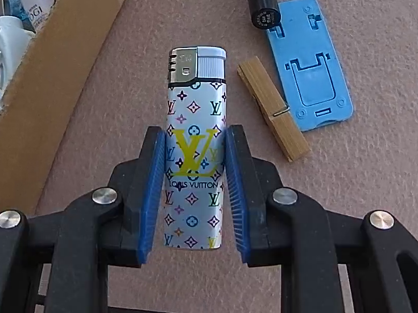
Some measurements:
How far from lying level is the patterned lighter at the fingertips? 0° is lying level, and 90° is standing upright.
11°
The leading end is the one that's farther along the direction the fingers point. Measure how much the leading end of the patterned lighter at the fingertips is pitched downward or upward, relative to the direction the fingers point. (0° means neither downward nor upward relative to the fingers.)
up by 62°
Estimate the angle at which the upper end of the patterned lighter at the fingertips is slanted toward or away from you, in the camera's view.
toward by 5°
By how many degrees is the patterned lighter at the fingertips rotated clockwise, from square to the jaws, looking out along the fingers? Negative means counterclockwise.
0
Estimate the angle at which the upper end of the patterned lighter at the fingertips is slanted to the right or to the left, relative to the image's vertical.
0°
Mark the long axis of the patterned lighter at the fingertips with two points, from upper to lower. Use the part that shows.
(196, 46) and (195, 249)
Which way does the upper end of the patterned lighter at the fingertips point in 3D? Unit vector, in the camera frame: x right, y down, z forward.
(0.00, -1.00, -0.10)
